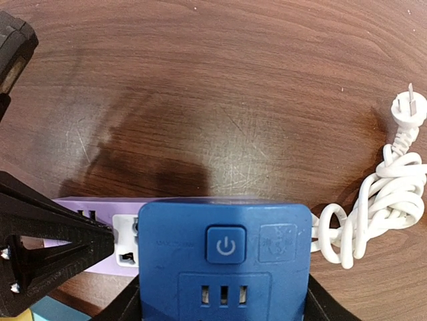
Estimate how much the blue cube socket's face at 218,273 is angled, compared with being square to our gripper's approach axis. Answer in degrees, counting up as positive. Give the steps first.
Normal (right, down, forward): (-0.02, -0.14, -0.99)
Fingers: (0.02, -0.41, 0.91)
Result: 32
